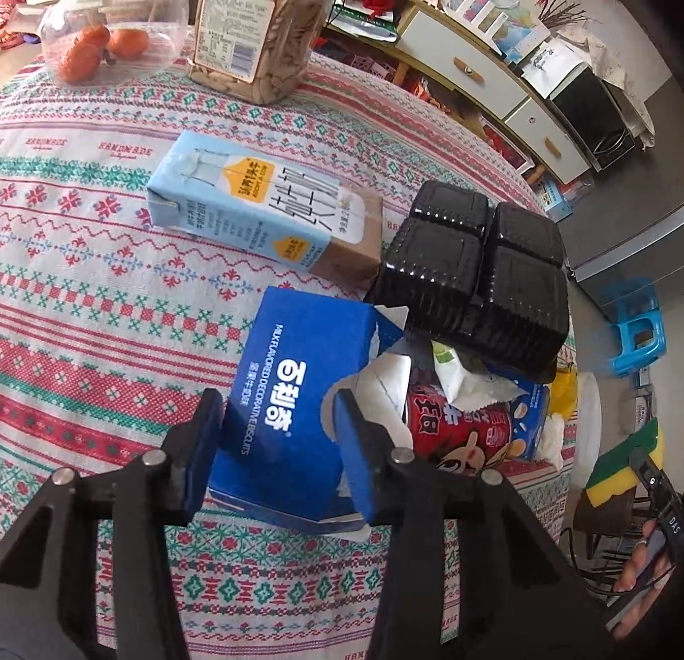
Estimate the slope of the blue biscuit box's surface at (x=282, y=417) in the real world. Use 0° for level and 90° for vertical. 29 degrees
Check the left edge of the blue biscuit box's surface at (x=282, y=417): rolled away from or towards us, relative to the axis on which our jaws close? away from us
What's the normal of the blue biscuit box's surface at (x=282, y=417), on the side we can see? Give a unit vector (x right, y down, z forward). (-0.04, -0.32, -0.95)
